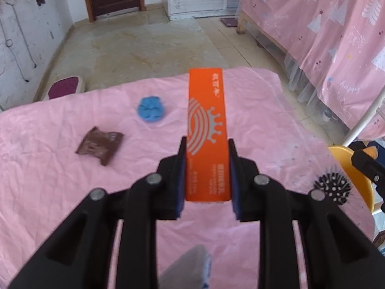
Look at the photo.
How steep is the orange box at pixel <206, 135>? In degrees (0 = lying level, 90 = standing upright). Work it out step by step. Ends: upper <205, 68>; lower <207, 202>
Axis, lower to upper (right, down, forward): (0.02, -0.95, 0.31)
Up: (-0.03, -0.48, -0.88)
Result: 10 deg
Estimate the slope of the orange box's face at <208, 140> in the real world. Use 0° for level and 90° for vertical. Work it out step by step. Normal (right, down, forward): (-0.11, -0.31, -0.94)
Up: (-0.03, -0.48, -0.88)
Result: 11 deg
